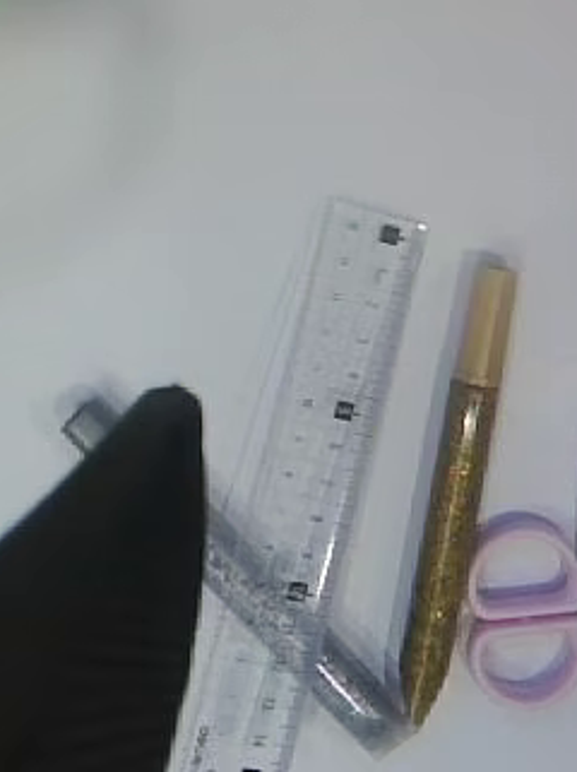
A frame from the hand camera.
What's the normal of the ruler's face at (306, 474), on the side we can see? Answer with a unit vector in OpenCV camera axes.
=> x=0.01, y=0.26, z=-0.97
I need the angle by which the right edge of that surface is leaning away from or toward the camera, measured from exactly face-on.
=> 1° away
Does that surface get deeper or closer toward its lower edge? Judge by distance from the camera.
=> deeper
